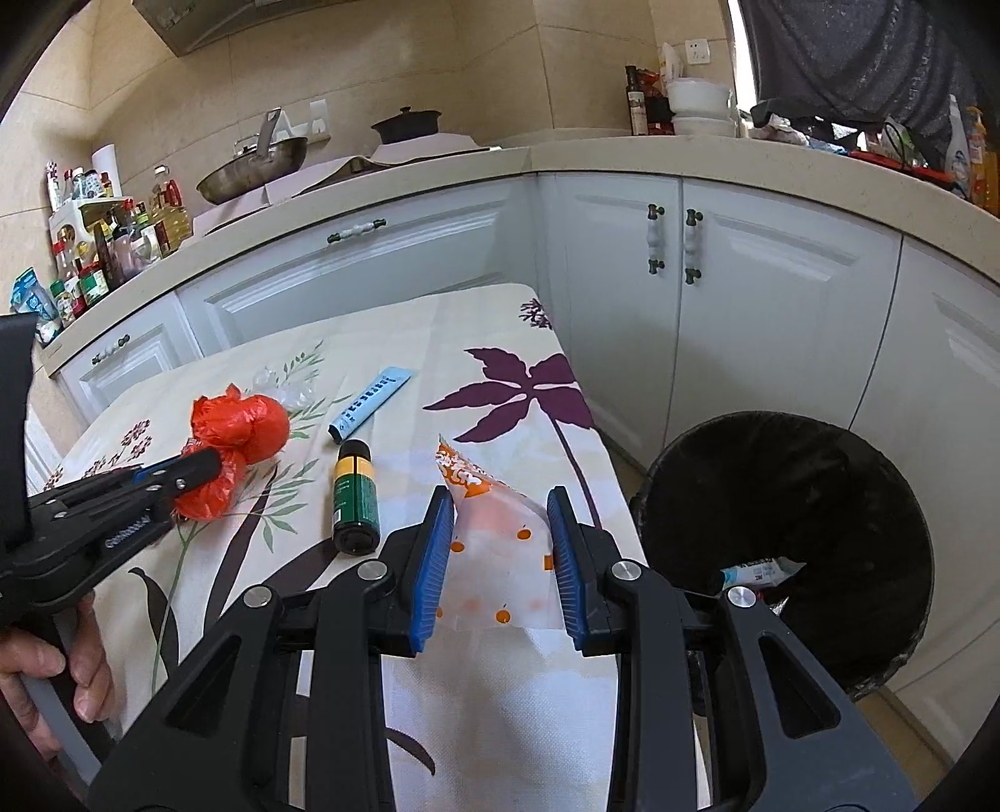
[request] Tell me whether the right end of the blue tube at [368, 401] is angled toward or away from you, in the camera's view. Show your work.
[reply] Ends: right [406, 365]; left [332, 438]
Axis, left to right (right, down, forward): [0.31, -0.54, 0.78]
Result: Away.
